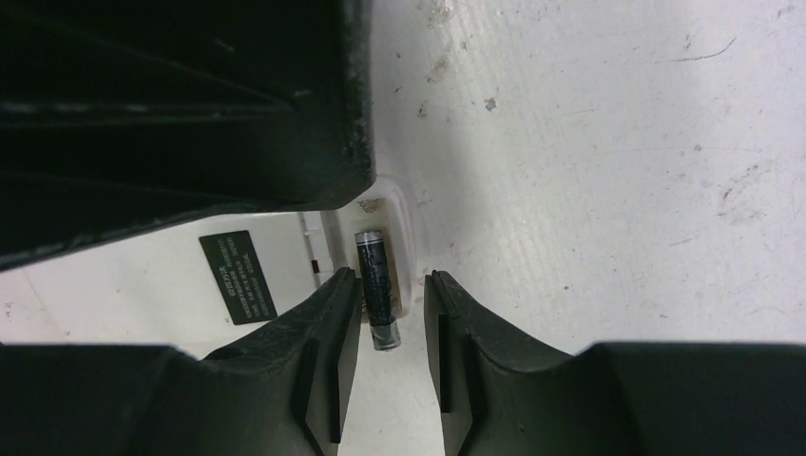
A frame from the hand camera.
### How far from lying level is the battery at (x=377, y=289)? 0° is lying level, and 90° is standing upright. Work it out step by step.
Ends: upper (x=368, y=231); lower (x=386, y=350)
Axis, lower to upper (right, down, forward): [-0.13, -0.98, -0.15]
Up: [0.02, 0.43, -0.90]
Result: 17 degrees

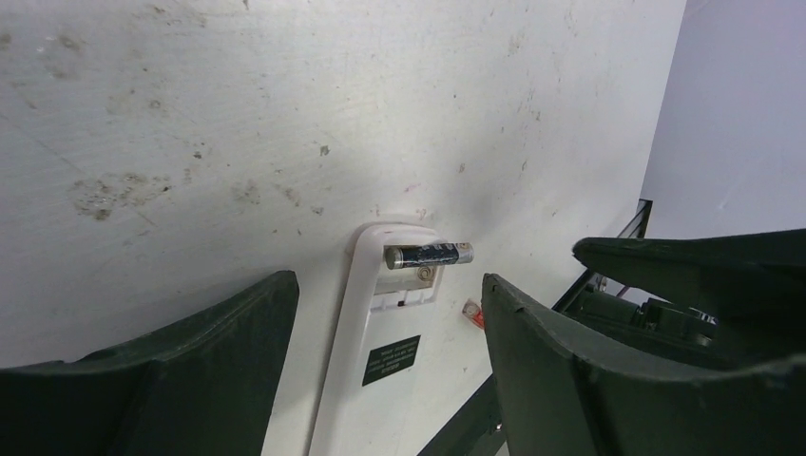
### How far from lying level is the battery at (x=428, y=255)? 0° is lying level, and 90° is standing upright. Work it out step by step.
Ends: left (x=384, y=259); right (x=473, y=251)
Axis, right to left (right, down, forward): [-0.82, 0.02, -0.58]
Up: [0.75, 0.27, -0.60]
Result: 15 degrees

